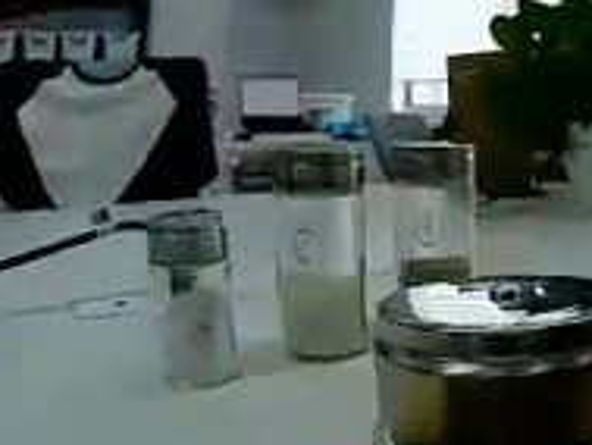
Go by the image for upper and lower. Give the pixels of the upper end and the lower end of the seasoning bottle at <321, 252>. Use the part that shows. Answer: <320, 145> and <325, 358>
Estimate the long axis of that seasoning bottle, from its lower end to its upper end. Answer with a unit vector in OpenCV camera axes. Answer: [-0.01, -0.99, -0.16]
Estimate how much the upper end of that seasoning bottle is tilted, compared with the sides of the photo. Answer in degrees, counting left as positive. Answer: 1
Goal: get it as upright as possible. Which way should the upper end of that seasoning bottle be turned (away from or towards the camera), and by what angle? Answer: 0°
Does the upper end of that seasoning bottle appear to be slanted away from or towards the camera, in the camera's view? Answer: towards
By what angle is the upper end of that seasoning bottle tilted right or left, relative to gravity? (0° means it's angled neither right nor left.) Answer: 1° right
